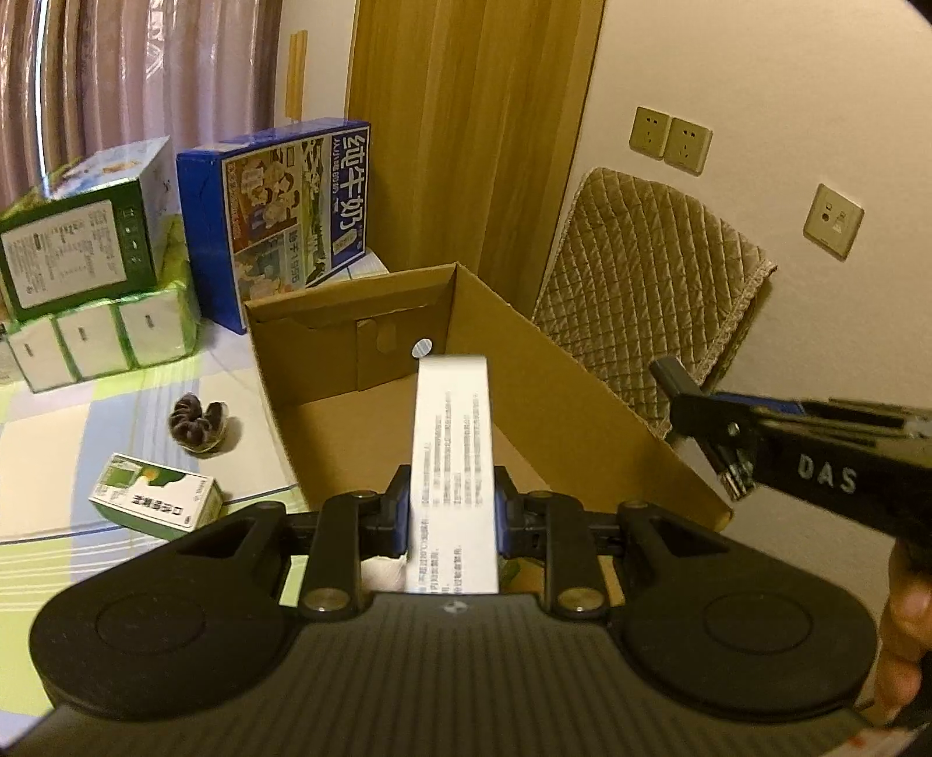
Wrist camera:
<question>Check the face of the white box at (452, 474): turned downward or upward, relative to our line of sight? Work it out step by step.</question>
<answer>Normal (right, down, forward): (0.01, -0.67, -0.75)
Result: Upward</answer>
